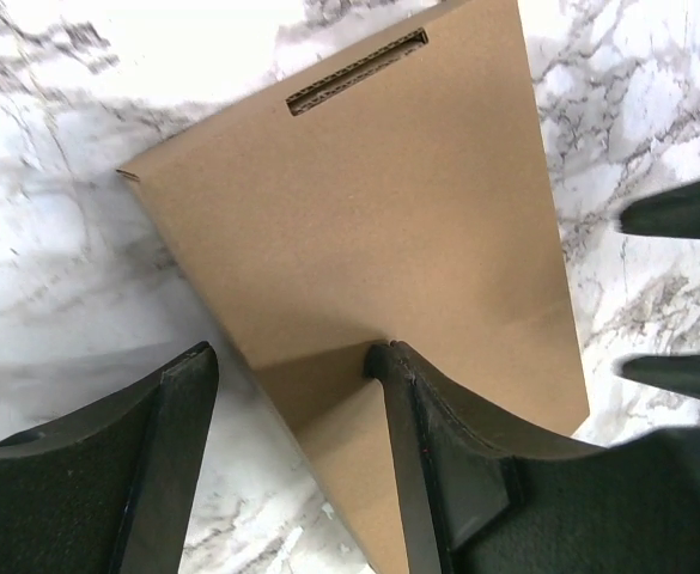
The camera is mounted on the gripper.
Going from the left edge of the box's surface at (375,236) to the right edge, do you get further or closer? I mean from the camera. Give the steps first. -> Normal (right, down, forward): [0.58, 0.22, -0.78]
Result: further
